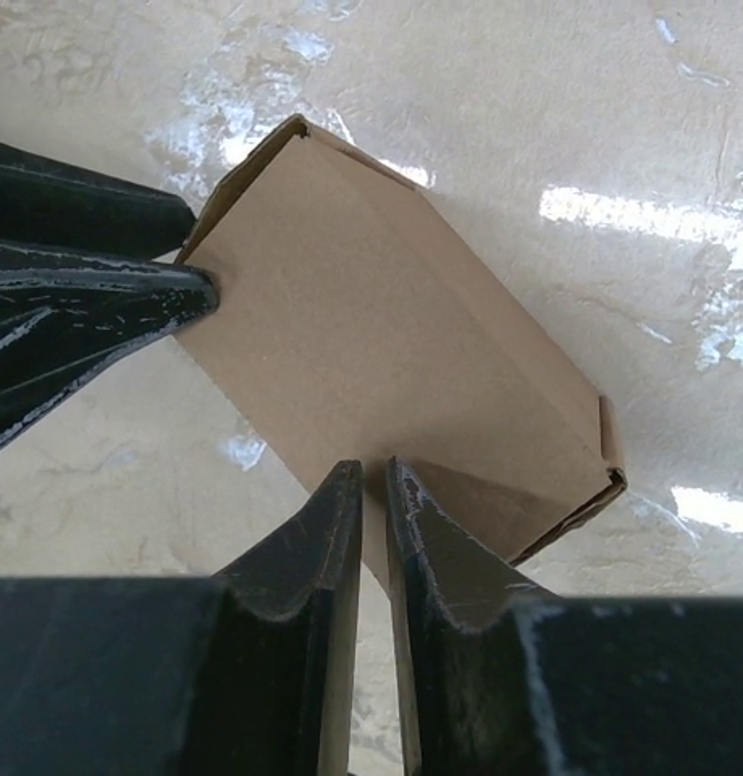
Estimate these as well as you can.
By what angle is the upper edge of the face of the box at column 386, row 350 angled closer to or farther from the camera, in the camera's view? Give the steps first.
Normal (right, down, forward): [-0.29, 0.11, -0.95]
Result: Closer by 3 deg

